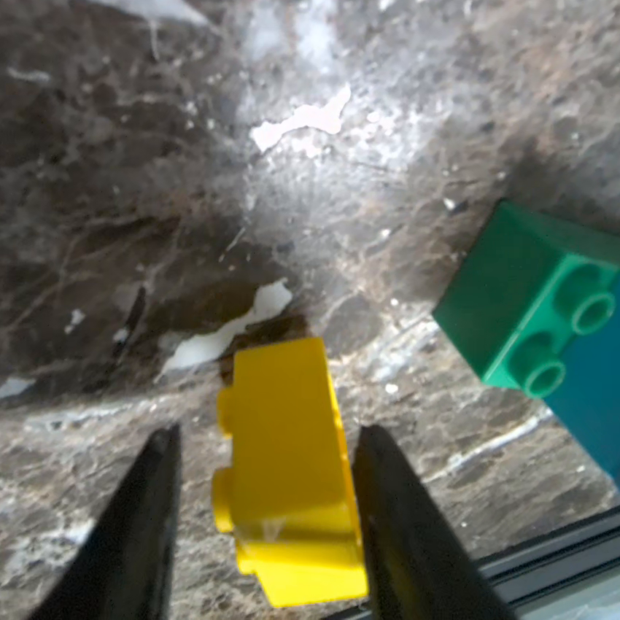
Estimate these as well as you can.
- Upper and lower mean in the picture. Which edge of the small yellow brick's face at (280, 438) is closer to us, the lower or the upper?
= the lower edge
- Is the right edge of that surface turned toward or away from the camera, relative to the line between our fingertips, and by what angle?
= toward the camera by 8°
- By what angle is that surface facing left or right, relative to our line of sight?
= left by 8°
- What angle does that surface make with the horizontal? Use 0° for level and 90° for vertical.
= 86°
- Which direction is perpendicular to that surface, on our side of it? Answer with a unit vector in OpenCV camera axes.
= x=-0.08, y=-0.64, z=-0.76
